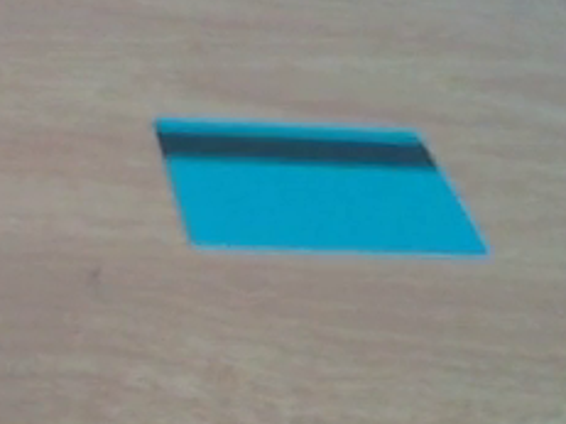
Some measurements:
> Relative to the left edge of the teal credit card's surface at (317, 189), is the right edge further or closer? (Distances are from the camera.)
Further.
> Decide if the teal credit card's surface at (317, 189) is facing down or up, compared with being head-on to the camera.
Up.
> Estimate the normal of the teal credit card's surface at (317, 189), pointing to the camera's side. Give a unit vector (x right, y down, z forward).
[0.32, -0.72, -0.61]
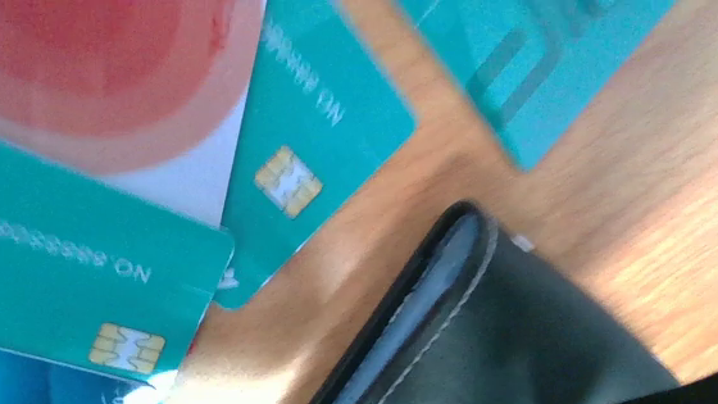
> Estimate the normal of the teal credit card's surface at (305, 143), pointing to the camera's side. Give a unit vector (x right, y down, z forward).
[0.36, 0.24, -0.90]
